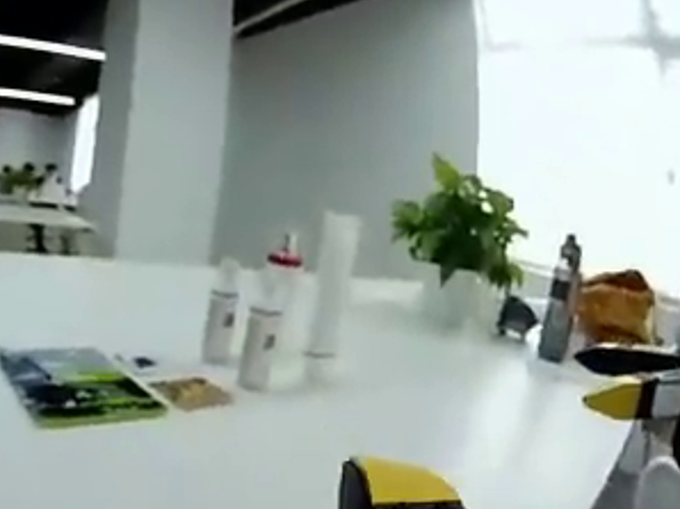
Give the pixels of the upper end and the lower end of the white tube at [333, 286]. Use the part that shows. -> [342, 214] and [319, 358]
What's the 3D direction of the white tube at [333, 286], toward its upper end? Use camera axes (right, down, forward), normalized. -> [0.14, -0.99, -0.02]
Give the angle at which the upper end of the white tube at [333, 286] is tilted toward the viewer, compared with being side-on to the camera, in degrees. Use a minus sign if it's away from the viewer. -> 5
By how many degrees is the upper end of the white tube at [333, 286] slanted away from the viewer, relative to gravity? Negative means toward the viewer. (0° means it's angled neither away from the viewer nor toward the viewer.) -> 2
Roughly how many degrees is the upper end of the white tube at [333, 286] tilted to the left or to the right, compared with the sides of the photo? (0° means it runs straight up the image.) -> Right by 9 degrees
